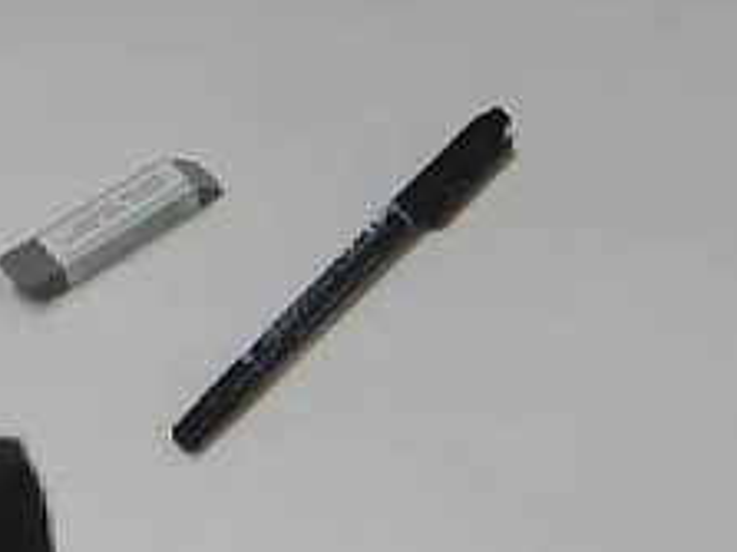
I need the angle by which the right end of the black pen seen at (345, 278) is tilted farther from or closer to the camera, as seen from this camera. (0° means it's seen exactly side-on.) 25 degrees farther from the camera
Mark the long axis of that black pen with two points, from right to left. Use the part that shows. (509, 119) and (177, 442)
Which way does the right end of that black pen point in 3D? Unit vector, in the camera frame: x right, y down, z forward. (0.65, -0.64, 0.42)
